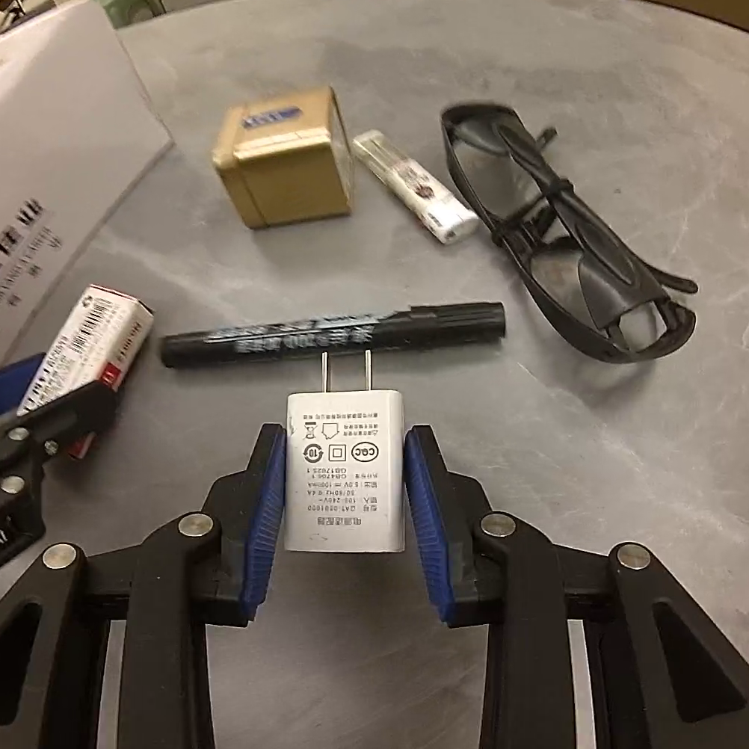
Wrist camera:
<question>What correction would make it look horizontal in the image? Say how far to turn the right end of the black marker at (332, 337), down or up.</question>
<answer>turn it 5° down</answer>
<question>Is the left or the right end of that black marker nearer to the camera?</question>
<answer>the right end</answer>
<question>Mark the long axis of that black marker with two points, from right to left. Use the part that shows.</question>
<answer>(505, 321) and (159, 351)</answer>
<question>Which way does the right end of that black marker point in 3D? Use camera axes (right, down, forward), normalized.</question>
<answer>(0.99, -0.08, -0.12)</answer>
